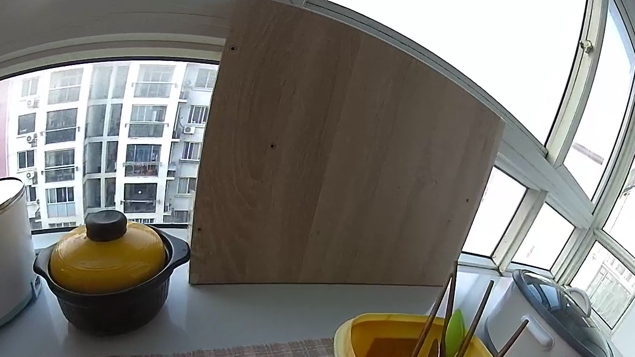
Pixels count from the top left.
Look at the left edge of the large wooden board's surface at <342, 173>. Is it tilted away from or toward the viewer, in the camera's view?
Toward the viewer.
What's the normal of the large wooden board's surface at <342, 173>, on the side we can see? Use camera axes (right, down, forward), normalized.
(0.42, 0.21, -0.88)
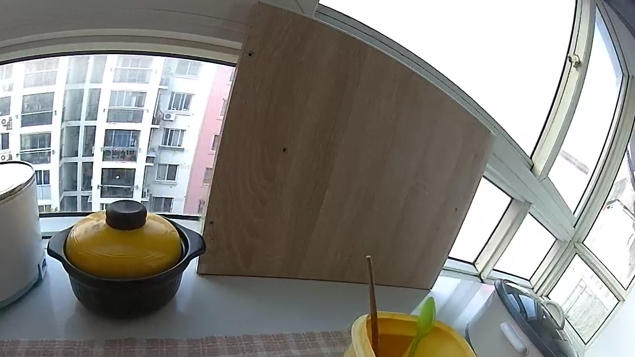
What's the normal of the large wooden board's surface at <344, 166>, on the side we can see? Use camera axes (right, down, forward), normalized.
(0.45, 0.25, -0.86)
